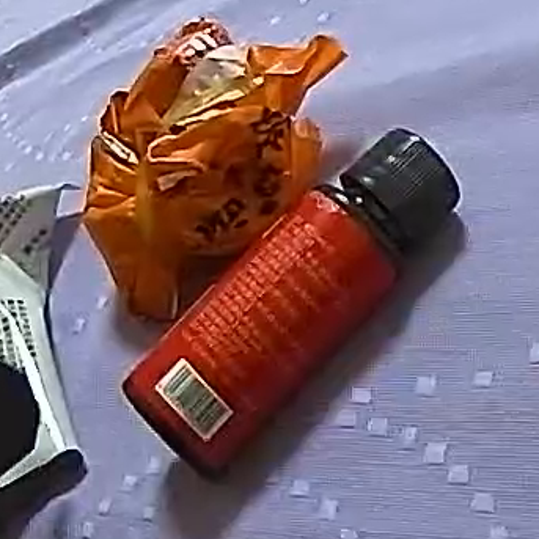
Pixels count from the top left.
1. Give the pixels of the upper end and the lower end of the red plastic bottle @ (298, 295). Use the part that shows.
(441, 157) and (162, 440)
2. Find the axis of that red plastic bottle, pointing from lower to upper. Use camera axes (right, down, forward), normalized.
(0.72, -0.67, 0.16)
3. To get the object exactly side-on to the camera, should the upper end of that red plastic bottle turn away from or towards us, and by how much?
turn it towards us by 10 degrees
